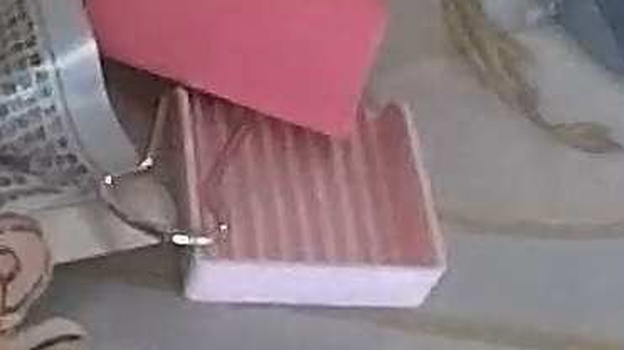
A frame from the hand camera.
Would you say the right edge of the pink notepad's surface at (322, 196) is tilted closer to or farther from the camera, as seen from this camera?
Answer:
Farther from the camera.
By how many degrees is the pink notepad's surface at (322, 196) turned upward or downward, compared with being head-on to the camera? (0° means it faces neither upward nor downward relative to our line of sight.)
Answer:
Upward by 41°.
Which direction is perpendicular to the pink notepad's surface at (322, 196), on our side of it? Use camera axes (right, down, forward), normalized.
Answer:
(0.24, -0.64, -0.73)
